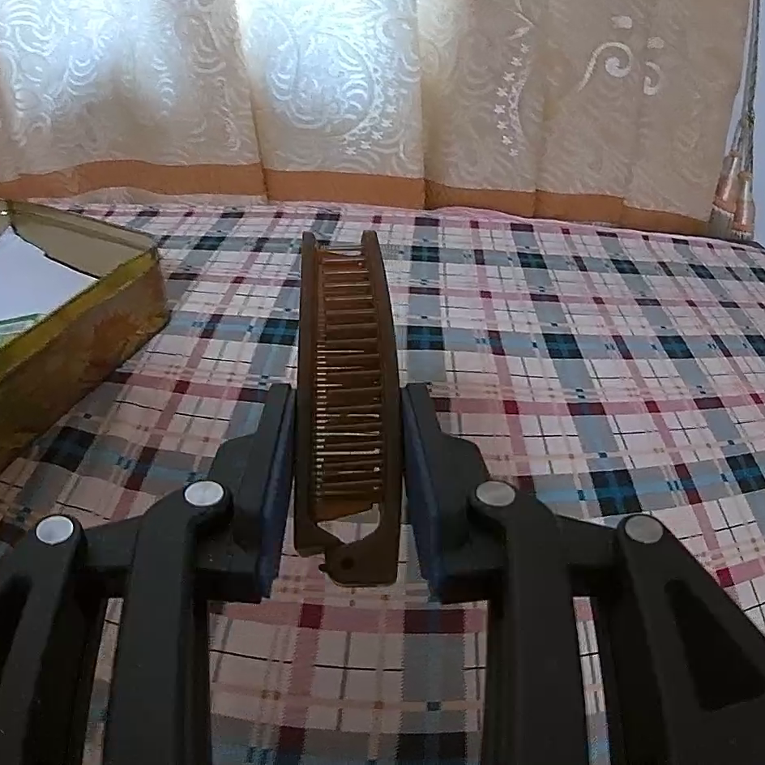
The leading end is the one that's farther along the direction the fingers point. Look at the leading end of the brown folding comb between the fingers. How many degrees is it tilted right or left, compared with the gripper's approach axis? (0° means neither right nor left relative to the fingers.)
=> right by 1°
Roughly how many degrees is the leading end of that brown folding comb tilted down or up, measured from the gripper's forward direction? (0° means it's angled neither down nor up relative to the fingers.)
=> up by 35°
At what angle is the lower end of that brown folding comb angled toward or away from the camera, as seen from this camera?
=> toward by 28°
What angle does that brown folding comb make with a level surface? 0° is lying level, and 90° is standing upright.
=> 21°
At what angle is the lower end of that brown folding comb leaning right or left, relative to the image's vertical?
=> 0°
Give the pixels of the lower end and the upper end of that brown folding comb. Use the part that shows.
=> (344, 587) and (347, 231)
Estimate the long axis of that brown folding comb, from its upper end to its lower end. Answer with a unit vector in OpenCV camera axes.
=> (0.03, 0.89, -0.46)
